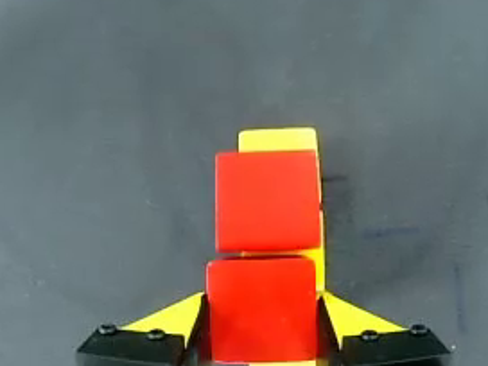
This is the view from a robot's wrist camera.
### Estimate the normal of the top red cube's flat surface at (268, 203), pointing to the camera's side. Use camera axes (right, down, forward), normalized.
x=-0.07, y=-0.21, z=-0.98

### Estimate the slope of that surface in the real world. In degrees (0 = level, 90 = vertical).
1 degree

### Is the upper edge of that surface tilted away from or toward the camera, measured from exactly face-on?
away

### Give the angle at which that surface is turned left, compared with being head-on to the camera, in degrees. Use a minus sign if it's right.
0

